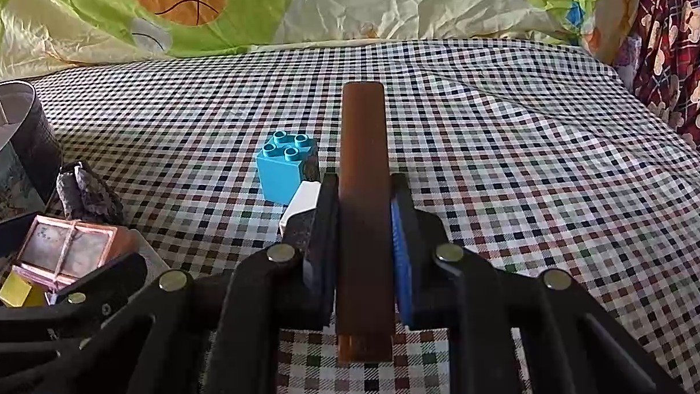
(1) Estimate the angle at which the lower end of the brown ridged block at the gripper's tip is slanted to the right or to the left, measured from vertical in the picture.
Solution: 1 deg right
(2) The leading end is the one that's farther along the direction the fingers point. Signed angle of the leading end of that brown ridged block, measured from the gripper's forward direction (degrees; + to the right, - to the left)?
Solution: 0
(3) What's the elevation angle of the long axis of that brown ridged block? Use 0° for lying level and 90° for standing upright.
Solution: 19 deg
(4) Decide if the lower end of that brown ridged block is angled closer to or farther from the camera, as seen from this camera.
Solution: closer
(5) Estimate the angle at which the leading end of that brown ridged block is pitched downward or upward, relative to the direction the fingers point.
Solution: 31 deg up
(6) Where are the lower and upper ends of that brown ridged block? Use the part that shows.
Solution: (367,363) and (363,82)
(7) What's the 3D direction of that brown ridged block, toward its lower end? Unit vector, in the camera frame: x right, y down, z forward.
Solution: [-0.01, 0.89, -0.45]
